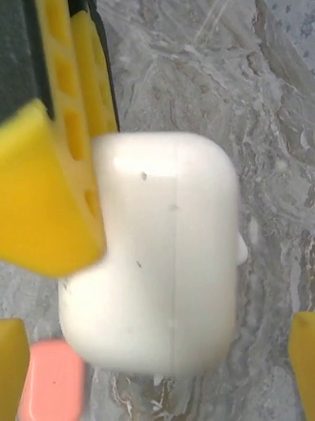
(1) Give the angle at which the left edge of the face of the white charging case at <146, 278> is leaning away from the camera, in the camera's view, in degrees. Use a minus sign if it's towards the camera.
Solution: 5
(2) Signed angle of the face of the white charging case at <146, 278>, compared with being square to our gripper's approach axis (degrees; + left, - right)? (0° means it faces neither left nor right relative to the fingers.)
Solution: 3
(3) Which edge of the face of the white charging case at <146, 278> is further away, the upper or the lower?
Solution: Lower.
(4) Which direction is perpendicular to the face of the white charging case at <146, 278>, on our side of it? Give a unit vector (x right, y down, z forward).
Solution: [-0.05, 0.19, -0.98]
